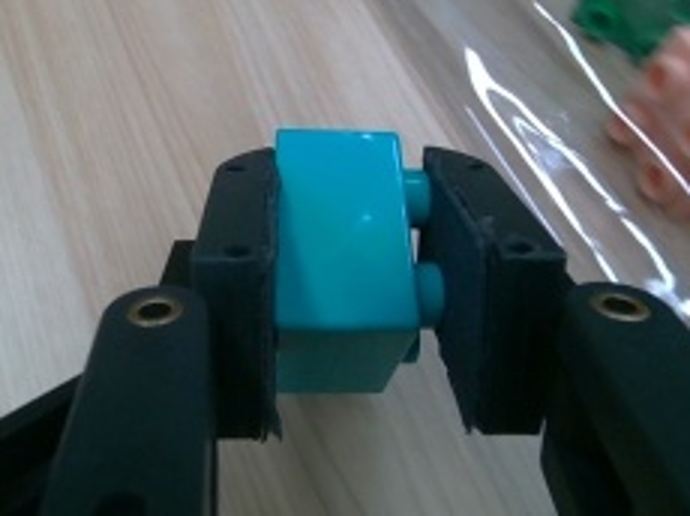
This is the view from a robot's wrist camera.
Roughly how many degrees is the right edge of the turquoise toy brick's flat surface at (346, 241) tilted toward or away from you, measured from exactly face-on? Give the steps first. Normal (right, down, forward): (0.08, -0.51, -0.86)
Result: Away by 6 degrees.
